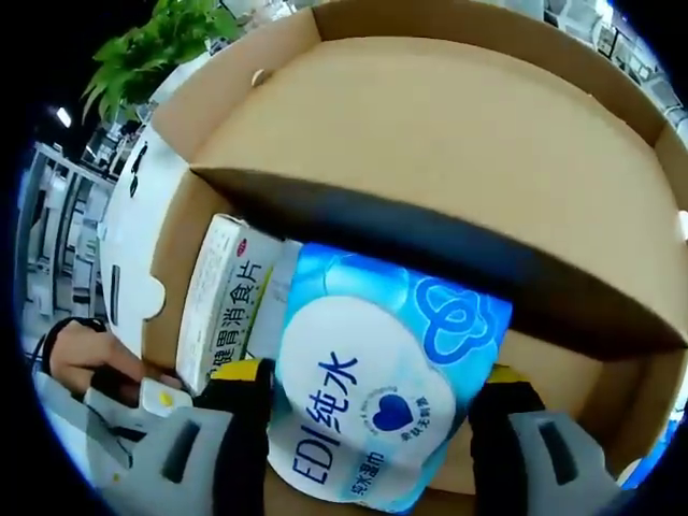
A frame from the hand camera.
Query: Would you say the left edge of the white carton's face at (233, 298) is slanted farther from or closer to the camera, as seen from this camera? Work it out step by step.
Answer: Normal (right, down, forward): [0.83, 0.35, -0.44]
Result: Closer
